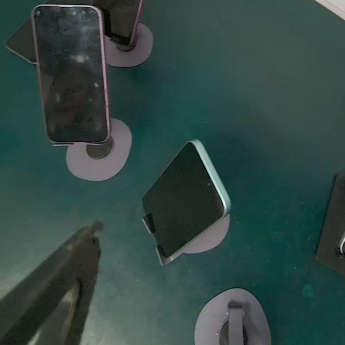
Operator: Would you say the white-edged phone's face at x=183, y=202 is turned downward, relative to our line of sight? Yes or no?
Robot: Yes
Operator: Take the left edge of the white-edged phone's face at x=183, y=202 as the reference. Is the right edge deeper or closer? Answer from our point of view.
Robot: Closer
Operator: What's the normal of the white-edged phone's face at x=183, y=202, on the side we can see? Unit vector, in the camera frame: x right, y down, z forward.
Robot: (-0.81, 0.30, -0.51)
